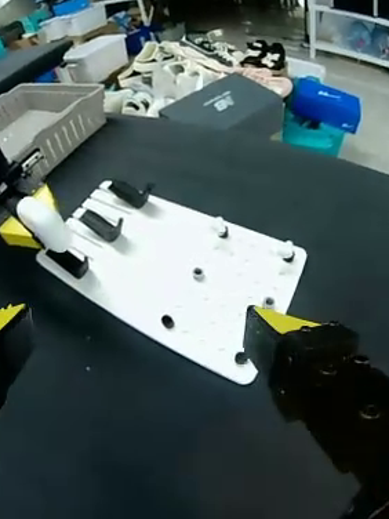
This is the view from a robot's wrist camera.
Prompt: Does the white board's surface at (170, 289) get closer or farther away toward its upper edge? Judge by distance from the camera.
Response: Farther away.

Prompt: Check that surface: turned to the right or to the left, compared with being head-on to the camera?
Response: To the left.

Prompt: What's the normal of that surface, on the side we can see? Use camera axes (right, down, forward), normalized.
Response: [-0.09, -0.52, -0.85]

